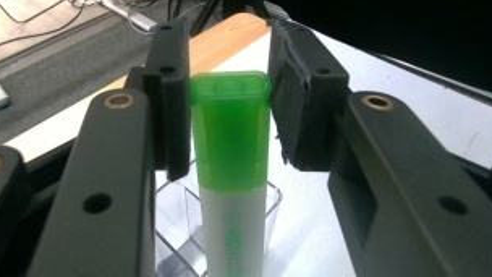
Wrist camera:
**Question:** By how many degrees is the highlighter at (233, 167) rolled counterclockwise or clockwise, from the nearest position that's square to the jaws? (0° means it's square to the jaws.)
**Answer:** Counterclockwise by 3 deg

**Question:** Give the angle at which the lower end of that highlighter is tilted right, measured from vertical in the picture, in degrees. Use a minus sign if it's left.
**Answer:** 1

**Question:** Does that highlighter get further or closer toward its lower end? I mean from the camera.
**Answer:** Further

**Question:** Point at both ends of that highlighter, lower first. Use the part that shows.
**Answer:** (235, 276) and (230, 71)

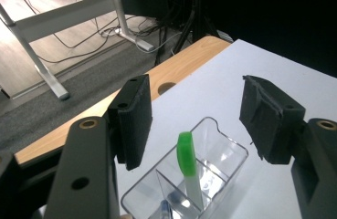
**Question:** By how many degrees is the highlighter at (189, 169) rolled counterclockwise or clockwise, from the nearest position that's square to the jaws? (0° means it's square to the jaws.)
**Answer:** Counterclockwise by 12 deg

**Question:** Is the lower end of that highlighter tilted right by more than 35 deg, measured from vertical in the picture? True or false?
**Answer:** False

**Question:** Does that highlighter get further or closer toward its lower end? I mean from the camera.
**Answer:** Further

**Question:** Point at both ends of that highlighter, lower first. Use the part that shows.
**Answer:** (199, 210) and (180, 132)

